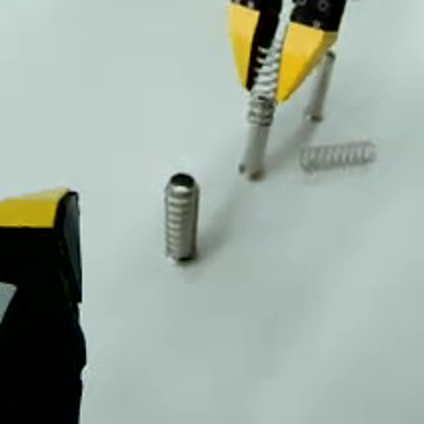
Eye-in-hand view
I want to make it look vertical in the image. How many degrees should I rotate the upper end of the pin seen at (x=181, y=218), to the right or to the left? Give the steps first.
Ends: upper (x=183, y=173); lower (x=180, y=262)
Result: turn it 2 degrees left

